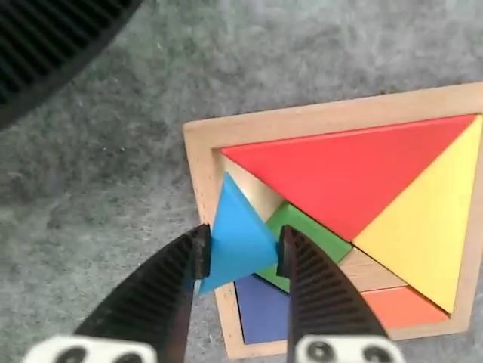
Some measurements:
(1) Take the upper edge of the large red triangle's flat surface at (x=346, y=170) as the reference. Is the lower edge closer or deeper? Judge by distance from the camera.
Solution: deeper
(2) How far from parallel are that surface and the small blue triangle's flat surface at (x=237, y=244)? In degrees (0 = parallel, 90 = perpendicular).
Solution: 8 degrees
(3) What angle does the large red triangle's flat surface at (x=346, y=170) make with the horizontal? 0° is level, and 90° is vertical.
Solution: 4 degrees
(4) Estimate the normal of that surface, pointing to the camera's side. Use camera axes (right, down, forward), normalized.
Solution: x=0.01, y=0.34, z=-0.94
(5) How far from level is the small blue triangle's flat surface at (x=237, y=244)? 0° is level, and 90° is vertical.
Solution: 12 degrees
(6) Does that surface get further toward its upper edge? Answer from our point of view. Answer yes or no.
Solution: no
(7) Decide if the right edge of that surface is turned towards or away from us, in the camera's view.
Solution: towards
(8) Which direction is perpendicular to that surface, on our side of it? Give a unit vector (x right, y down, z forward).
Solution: x=-0.12, y=0.29, z=-0.95
